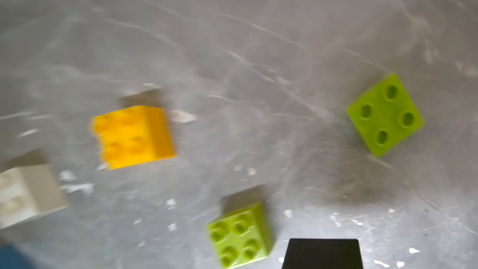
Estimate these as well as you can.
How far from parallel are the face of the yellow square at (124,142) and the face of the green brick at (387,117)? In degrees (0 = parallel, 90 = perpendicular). 5 degrees
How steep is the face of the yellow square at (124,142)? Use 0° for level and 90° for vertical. 4 degrees
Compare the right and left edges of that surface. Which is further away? Left
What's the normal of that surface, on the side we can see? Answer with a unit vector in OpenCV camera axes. [-0.35, 0.03, -0.94]
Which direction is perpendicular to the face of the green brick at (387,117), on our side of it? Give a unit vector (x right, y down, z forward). [-0.43, 0.00, -0.91]
